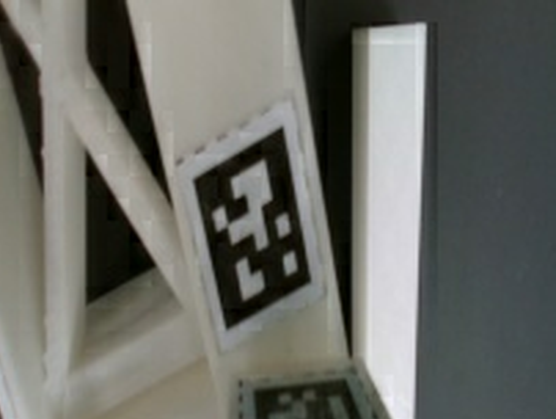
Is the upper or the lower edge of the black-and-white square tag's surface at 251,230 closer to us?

the upper edge

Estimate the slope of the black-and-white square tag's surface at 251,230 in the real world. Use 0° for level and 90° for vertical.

1°

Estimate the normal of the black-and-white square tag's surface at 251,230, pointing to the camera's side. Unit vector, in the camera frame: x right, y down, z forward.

[0.02, 0.19, -0.98]

